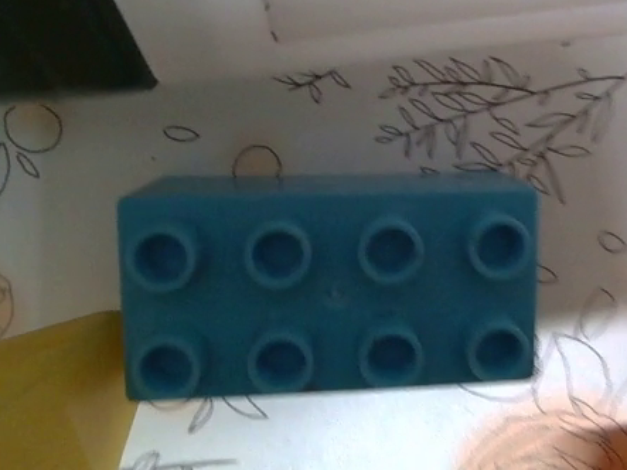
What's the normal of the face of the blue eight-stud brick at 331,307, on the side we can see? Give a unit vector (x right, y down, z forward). x=-0.05, y=0.25, z=-0.97
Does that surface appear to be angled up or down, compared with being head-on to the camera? down
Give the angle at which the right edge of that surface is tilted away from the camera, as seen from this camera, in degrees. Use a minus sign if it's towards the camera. -1
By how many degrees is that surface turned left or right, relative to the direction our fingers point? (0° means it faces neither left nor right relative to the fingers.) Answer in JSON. {"direction": "right", "degrees": 5}
